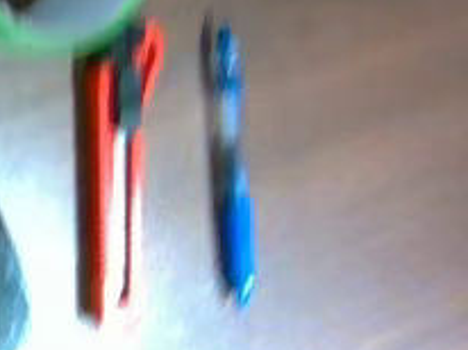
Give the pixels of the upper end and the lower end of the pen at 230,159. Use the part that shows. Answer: 219,18 and 240,305
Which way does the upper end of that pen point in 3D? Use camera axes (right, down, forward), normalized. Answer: [-0.04, -0.97, -0.25]
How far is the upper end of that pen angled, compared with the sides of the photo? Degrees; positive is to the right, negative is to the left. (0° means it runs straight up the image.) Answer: -4
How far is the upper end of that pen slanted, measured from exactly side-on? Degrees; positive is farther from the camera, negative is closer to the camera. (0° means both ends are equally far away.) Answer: -14
